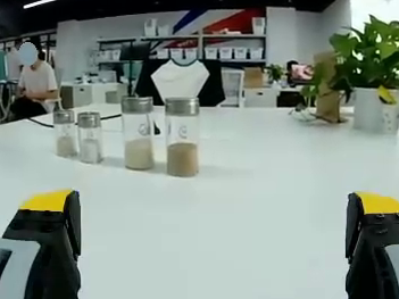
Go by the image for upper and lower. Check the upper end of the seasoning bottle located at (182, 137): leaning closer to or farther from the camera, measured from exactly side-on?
closer to the camera
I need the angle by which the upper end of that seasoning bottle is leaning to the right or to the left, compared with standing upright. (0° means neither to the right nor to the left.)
to the right by 2 deg
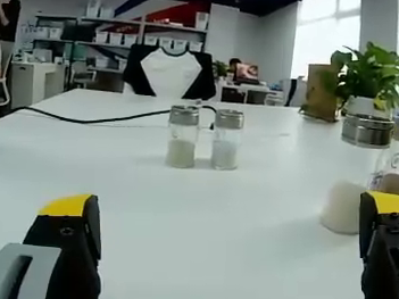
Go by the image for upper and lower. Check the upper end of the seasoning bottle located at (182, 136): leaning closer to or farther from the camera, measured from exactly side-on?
closer to the camera
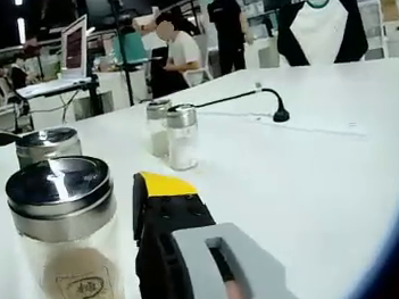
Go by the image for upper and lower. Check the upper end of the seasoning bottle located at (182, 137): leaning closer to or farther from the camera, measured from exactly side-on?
closer to the camera
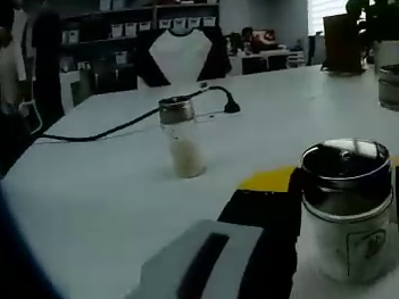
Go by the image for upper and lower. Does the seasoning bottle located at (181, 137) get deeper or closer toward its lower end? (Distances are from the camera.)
deeper
